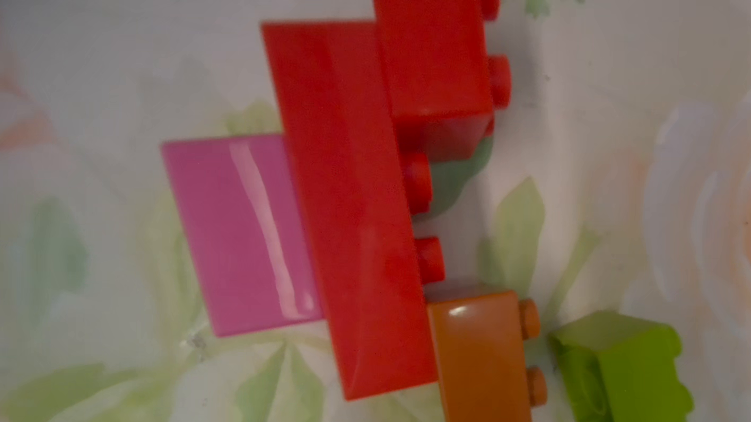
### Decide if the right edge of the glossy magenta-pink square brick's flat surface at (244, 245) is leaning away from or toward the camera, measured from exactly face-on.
Toward.

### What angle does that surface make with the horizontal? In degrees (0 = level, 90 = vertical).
4 degrees.

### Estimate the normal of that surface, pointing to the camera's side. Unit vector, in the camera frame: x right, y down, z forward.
(-0.16, -0.12, -0.98)

